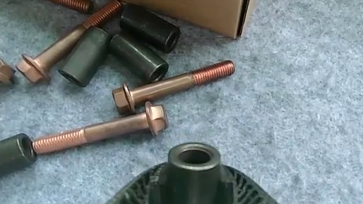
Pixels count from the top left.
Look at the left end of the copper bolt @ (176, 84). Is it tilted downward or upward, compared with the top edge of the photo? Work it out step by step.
Ends: left (115, 104); right (234, 65)
Result: down
